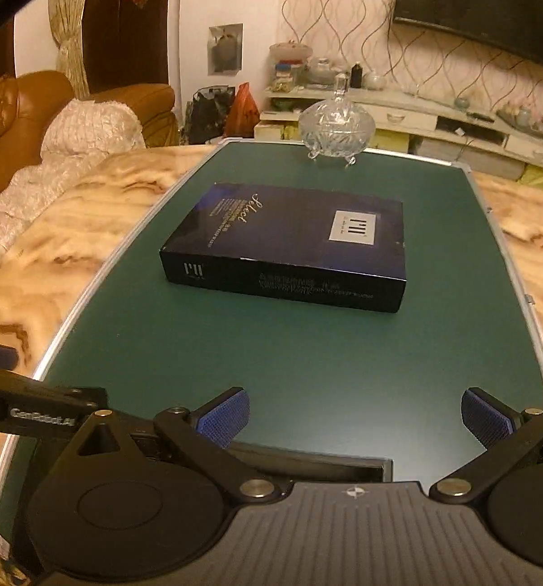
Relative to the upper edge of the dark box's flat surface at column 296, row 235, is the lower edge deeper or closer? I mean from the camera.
Closer

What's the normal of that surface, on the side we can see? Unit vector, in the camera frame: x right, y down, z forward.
x=-0.07, y=-0.70, z=-0.71

